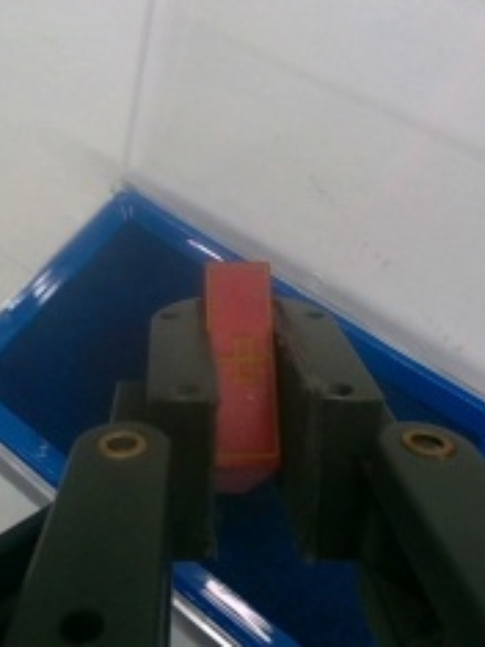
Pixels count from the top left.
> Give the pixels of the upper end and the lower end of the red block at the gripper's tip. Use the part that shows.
(236,261) and (250,491)
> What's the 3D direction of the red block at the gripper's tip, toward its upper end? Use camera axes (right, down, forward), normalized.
x=-0.06, y=-0.91, z=0.41
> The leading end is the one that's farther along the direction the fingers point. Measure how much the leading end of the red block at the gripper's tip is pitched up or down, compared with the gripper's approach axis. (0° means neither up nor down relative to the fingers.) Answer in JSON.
{"direction": "up", "degrees": 47}
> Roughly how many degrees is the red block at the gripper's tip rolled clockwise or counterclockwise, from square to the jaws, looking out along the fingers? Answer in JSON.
{"direction": "counterclockwise", "degrees": 1}
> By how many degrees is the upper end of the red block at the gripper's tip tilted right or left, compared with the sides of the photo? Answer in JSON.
{"direction": "left", "degrees": 4}
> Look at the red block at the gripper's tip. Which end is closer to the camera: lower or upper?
Lower
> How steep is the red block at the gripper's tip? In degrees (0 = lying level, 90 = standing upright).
2°
